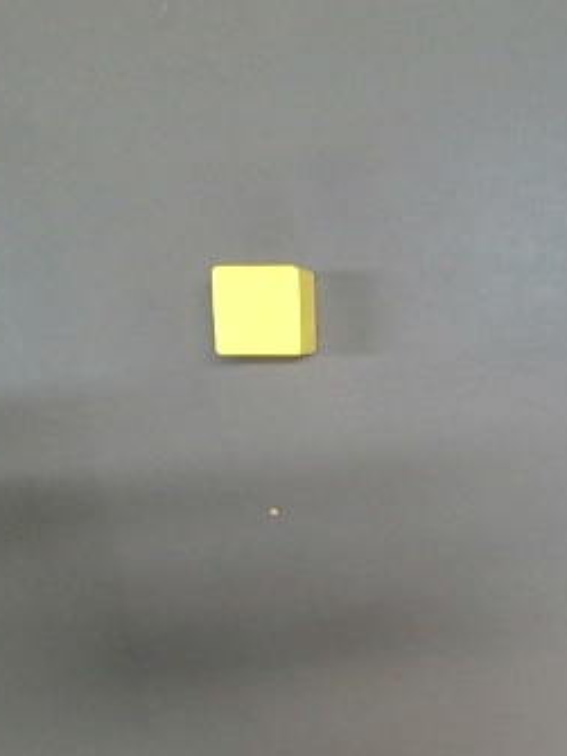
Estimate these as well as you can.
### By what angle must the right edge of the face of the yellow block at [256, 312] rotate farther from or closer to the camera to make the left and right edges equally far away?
Turn it farther from the camera by 13 degrees

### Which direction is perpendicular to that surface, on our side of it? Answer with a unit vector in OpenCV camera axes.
(-0.20, 0.07, -0.98)

